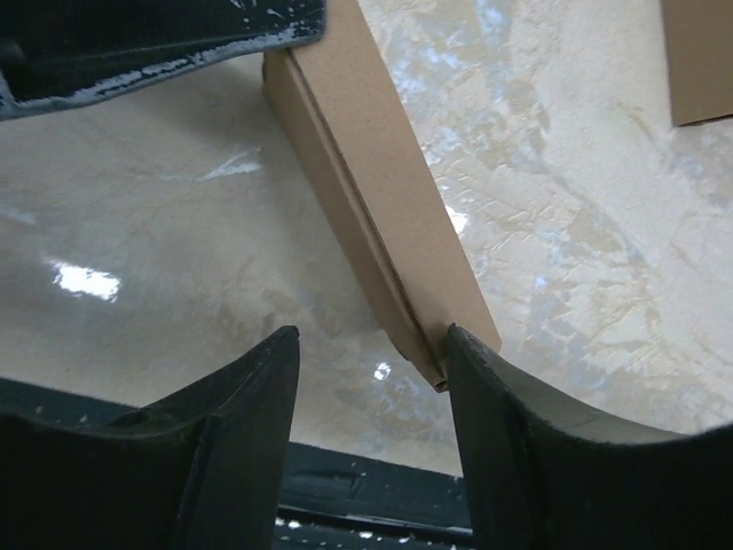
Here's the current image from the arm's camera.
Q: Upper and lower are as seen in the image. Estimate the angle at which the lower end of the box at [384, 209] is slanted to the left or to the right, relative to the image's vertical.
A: 25 degrees to the right
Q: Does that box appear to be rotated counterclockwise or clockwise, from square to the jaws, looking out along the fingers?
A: counterclockwise
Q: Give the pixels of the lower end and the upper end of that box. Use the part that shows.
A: [462, 381] and [296, 18]
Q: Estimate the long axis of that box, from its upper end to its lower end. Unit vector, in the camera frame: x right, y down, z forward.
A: x=0.43, y=0.89, z=0.17
